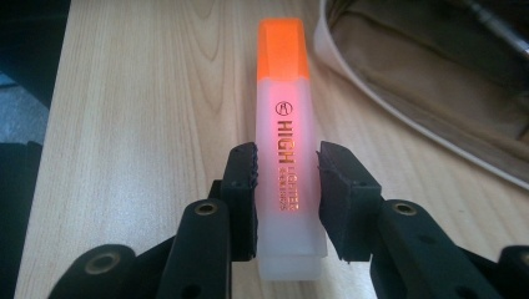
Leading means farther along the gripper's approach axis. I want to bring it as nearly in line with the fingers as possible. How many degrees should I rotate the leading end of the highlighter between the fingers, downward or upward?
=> Turn it 49 degrees downward
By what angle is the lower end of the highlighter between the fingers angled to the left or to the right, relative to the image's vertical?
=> 3 degrees to the right
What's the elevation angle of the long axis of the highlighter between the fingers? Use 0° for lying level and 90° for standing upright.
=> 2 degrees
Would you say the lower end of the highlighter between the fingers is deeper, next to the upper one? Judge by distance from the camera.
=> No
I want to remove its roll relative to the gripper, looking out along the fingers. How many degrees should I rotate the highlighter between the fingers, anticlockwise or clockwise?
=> Turn it 1 degree clockwise
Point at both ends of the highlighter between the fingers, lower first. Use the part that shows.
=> <292, 279> and <279, 18>
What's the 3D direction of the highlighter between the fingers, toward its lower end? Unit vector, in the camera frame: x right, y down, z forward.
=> (0.02, 0.92, -0.40)
